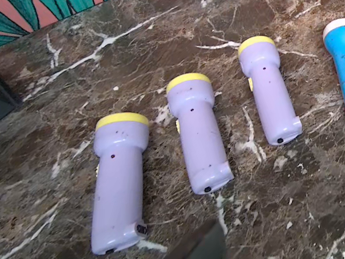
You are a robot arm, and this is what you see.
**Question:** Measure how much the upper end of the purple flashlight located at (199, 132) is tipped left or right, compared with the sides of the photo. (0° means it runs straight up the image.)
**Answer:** Left by 14°.

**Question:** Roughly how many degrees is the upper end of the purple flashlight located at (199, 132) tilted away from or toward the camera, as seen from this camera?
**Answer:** Away from the camera by 29°.

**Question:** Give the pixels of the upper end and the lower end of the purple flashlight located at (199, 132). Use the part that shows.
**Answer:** (184, 74) and (213, 191)

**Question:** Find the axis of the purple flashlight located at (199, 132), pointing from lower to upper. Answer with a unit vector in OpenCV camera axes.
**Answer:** (-0.20, -0.85, 0.49)

